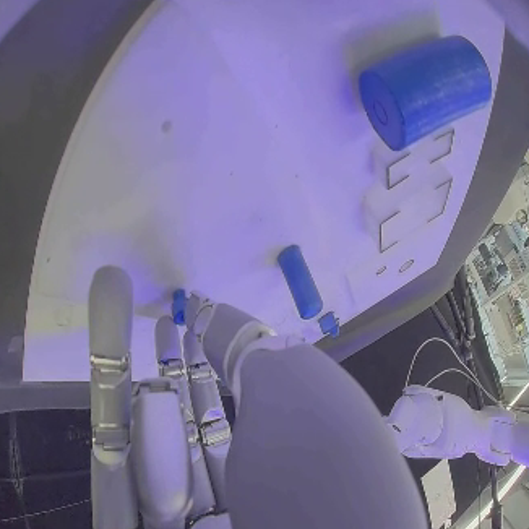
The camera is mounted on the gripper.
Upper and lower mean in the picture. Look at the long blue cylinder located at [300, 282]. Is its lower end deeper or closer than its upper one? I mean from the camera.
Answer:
closer
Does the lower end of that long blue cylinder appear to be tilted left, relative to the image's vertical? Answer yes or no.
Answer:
no
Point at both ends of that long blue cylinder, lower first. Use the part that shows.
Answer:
[315, 315] and [285, 250]
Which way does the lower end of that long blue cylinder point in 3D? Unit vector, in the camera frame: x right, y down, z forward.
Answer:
x=0.37, y=0.73, z=-0.58
